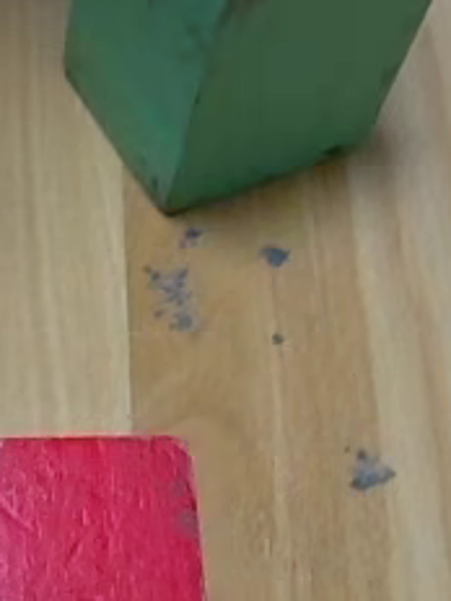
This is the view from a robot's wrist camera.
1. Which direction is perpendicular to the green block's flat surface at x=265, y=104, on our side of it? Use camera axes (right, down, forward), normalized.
x=0.51, y=0.71, z=-0.48
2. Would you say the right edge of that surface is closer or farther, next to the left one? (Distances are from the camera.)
Farther.
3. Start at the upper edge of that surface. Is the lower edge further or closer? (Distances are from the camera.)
Further.
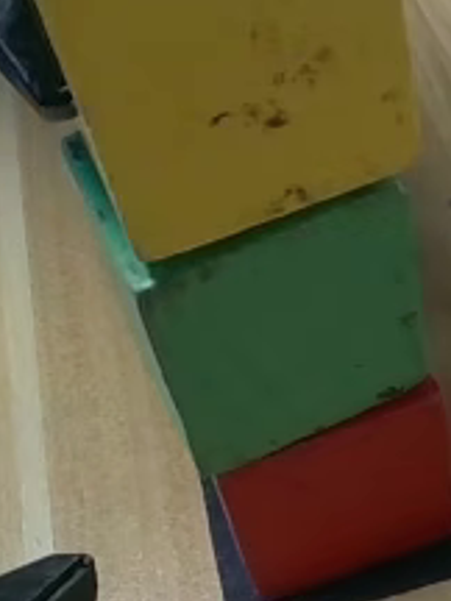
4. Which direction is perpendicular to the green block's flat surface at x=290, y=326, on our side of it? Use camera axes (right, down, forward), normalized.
x=0.29, y=0.54, z=-0.79
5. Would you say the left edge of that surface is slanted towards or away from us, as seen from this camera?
Towards.
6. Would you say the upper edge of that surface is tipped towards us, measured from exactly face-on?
Yes.
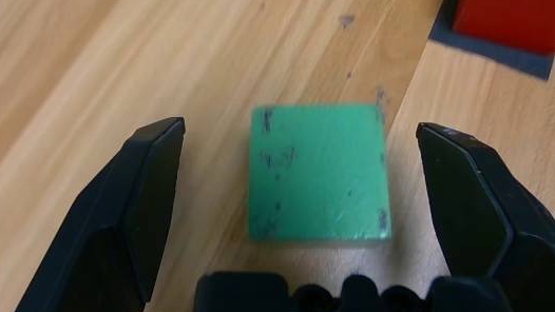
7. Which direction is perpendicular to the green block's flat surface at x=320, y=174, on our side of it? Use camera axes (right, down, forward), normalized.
x=-0.09, y=-0.28, z=-0.96
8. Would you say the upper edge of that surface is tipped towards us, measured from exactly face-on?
No.
